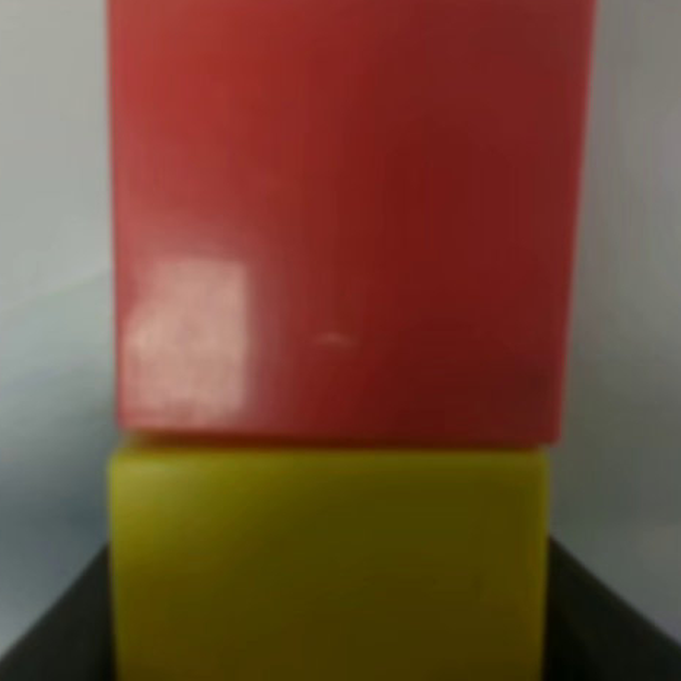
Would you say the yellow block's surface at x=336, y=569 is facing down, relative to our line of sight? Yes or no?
Yes
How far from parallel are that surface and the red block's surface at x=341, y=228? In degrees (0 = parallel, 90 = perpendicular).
1 degree
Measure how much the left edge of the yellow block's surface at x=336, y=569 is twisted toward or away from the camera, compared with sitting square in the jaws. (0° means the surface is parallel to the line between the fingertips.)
2 degrees away
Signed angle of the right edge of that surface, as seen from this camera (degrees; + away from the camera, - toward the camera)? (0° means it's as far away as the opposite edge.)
2
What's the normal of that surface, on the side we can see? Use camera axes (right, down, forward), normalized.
x=0.04, y=0.14, z=-0.99
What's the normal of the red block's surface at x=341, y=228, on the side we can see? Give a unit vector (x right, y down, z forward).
x=0.04, y=0.16, z=-0.99
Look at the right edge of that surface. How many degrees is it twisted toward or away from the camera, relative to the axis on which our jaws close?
2 degrees toward
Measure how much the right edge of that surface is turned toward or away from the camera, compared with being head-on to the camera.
2 degrees away
